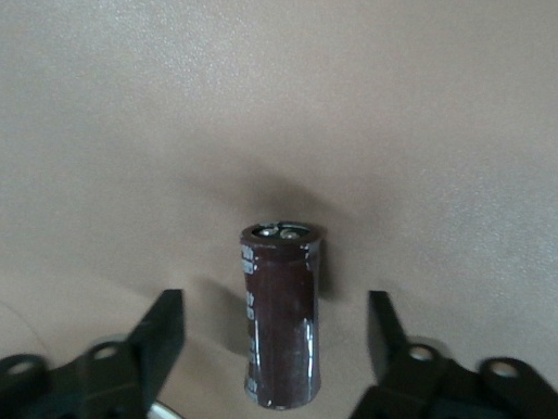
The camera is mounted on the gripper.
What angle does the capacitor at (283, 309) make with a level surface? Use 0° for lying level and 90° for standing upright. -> 2°
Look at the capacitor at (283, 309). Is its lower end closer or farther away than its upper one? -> farther away
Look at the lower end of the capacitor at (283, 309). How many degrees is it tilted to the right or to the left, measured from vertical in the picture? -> right by 3°
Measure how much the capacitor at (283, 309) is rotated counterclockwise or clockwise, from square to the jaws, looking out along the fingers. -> CCW by 1°
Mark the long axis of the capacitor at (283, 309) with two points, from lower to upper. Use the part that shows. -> (287, 409) and (279, 221)
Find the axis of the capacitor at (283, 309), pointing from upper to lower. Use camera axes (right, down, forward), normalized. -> x=0.05, y=0.97, z=0.26
